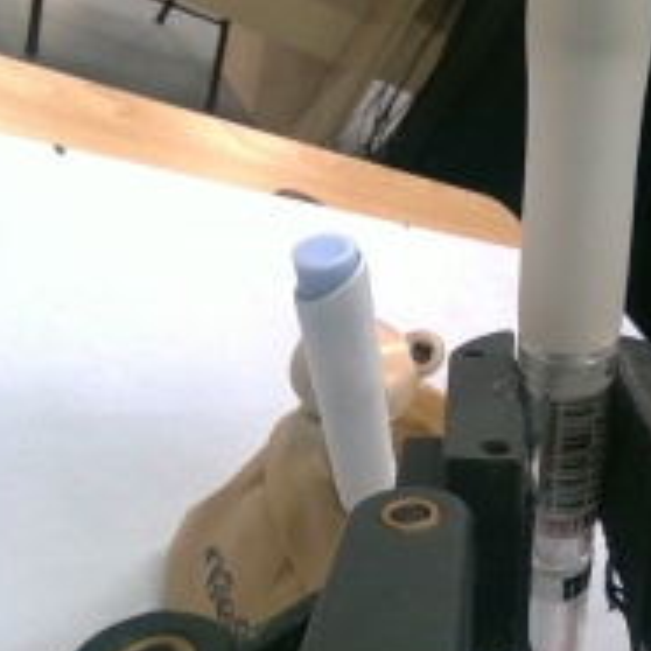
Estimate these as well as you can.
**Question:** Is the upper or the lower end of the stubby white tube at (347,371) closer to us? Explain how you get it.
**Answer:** Ends: upper (323,234); lower (372,505)
Axis, lower to upper (right, down, forward): x=-0.15, y=-0.78, z=-0.61
Result: upper

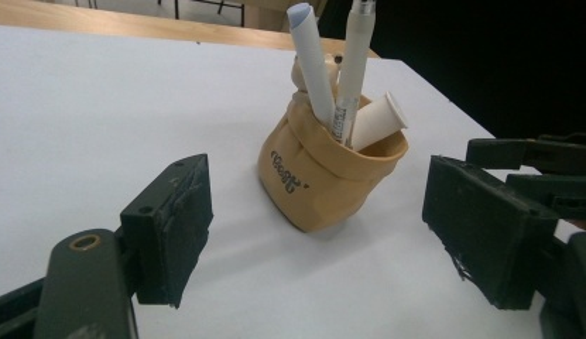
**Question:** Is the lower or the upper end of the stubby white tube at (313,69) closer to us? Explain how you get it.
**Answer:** Ends: upper (297,4); lower (328,127)
Axis, lower to upper (right, down, forward): x=-0.27, y=-0.65, z=-0.71
Result: upper

